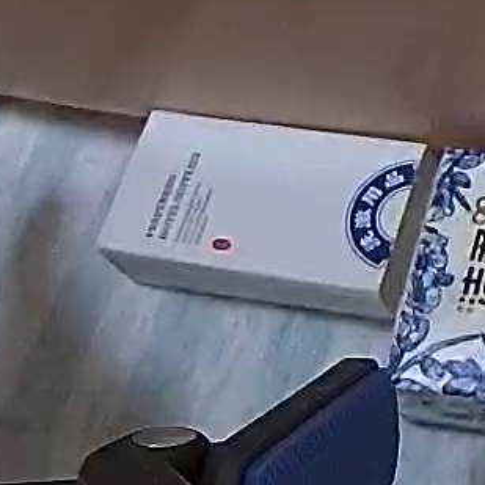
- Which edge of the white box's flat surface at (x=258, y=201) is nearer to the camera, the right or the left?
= Right.
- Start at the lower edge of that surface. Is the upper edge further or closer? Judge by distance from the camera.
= Further.
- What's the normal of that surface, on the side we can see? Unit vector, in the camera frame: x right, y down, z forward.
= x=-0.39, y=-0.44, z=-0.81
